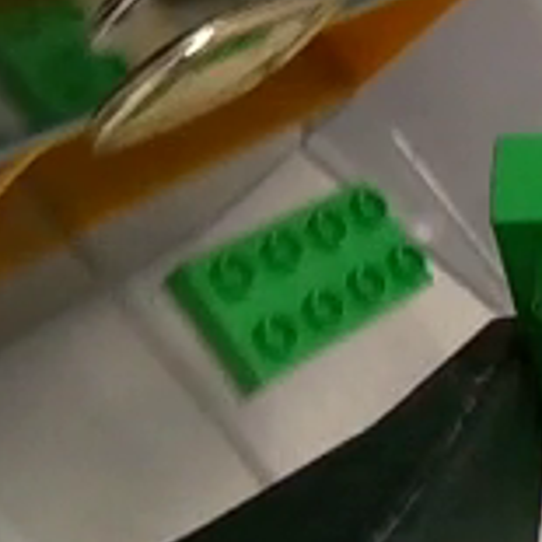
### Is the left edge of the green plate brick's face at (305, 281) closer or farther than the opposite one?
closer

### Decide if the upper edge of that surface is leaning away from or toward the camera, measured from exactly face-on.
away

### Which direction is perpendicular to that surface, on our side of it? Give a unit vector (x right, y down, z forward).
x=0.52, y=-0.45, z=-0.72

